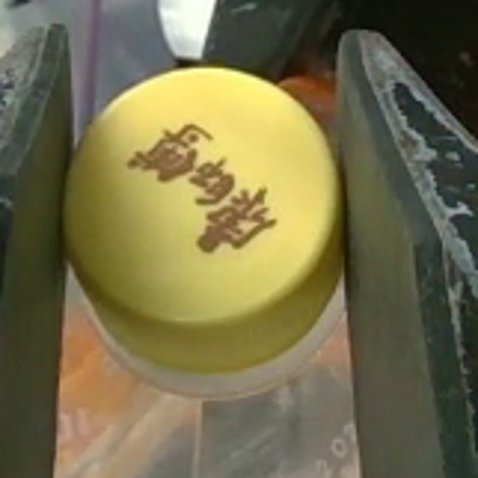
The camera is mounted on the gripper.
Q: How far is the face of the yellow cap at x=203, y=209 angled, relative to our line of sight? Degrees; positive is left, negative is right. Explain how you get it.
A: Normal (right, down, forward): x=-0.05, y=-0.34, z=-0.94
Result: 4
